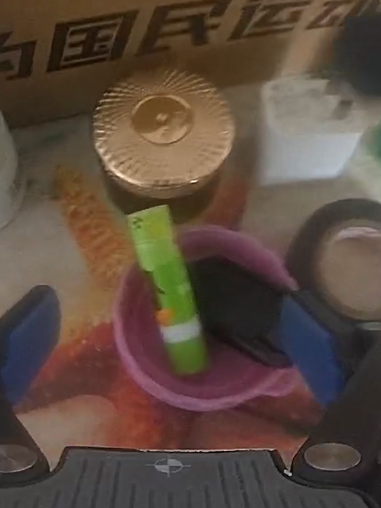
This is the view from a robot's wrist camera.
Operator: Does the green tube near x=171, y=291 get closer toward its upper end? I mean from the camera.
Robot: yes
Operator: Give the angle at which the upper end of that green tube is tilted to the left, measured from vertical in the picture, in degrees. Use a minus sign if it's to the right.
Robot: 16
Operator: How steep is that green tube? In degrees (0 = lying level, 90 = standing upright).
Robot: 32°
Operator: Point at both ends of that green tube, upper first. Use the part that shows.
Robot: x=147, y=208 and x=195, y=374
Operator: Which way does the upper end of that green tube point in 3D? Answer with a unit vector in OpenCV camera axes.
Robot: x=-0.25, y=-0.93, z=-0.26
